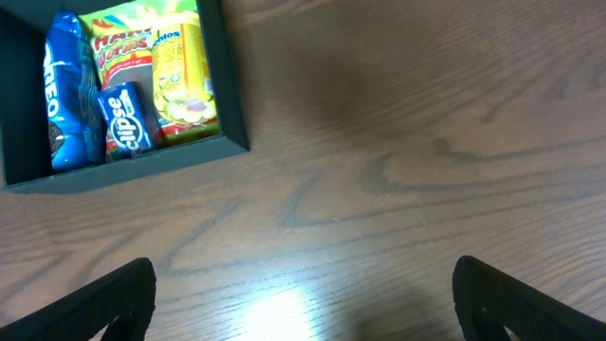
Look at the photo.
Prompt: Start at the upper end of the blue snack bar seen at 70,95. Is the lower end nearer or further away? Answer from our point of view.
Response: nearer

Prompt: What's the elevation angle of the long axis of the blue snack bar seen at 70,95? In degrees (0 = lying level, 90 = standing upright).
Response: 2 deg

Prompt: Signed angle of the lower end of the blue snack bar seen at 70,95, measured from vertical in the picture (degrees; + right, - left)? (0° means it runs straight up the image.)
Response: 4

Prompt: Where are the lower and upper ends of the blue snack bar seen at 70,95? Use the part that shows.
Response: 76,171 and 64,11

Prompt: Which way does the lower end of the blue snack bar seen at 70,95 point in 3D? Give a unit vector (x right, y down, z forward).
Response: (0.20, 0.97, -0.16)

